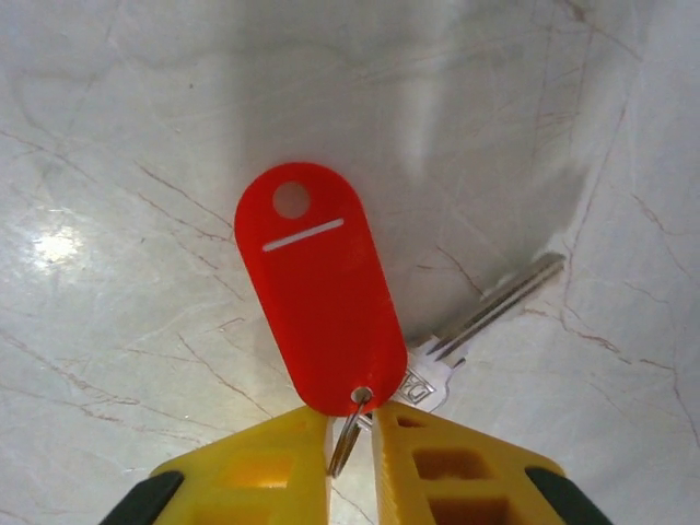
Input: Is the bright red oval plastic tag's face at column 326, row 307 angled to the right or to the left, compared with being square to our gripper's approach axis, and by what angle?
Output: right by 5 degrees
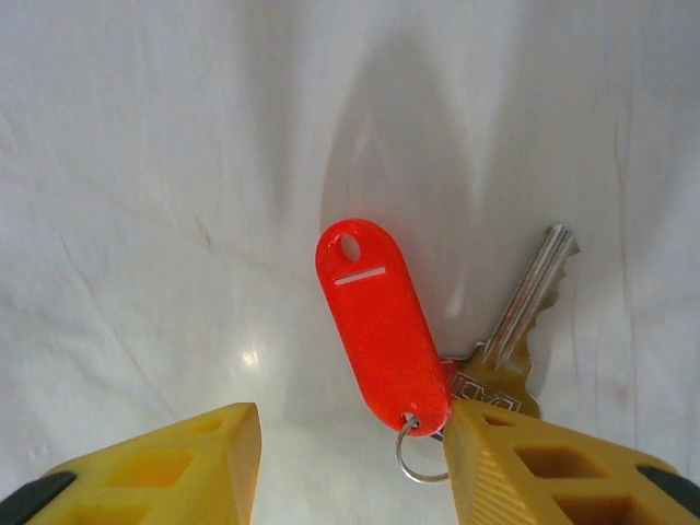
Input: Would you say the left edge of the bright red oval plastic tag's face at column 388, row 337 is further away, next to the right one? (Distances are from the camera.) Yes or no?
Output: yes
